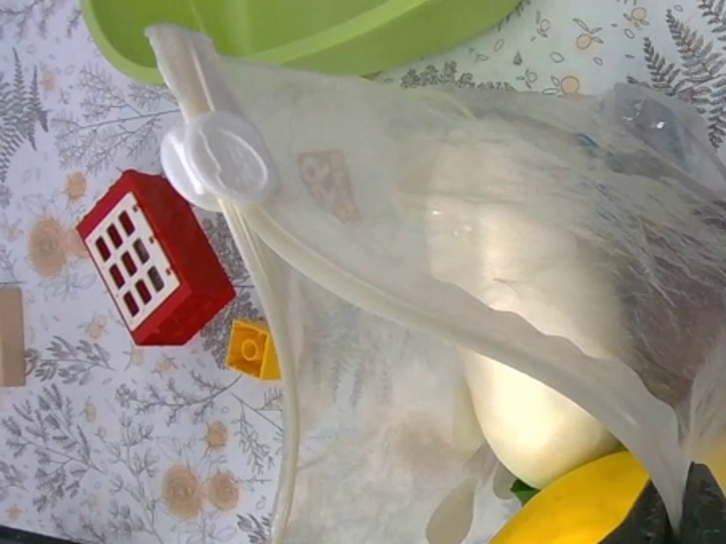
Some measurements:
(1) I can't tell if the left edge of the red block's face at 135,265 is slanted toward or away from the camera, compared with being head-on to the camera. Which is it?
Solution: Away.
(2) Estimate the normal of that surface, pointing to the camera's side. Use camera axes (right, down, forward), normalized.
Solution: x=-0.67, y=-0.06, z=-0.74
